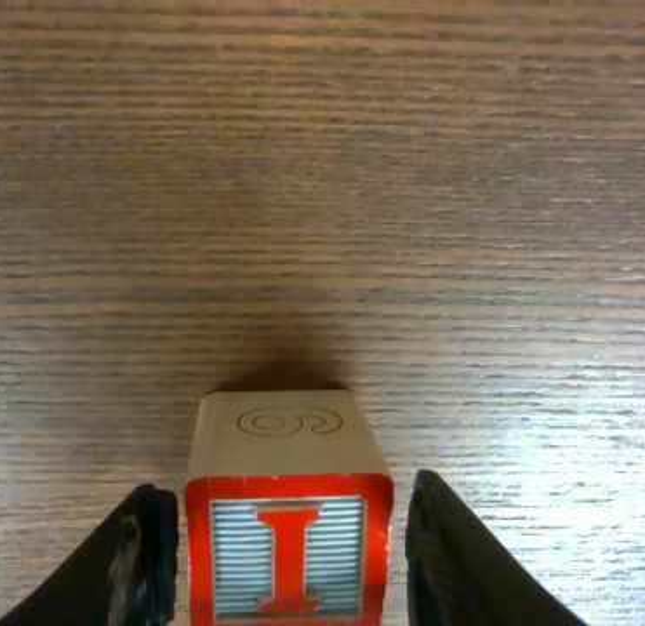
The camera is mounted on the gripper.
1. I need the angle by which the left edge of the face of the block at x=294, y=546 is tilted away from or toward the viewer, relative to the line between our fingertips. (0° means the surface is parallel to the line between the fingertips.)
Toward by 1 deg.
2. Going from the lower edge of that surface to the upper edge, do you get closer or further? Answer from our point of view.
Closer.
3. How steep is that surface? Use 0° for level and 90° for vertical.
5 deg.
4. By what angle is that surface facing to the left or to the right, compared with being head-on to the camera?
Right by 3 deg.
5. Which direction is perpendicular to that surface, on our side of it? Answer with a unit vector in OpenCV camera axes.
(0.10, 0.18, -0.98)
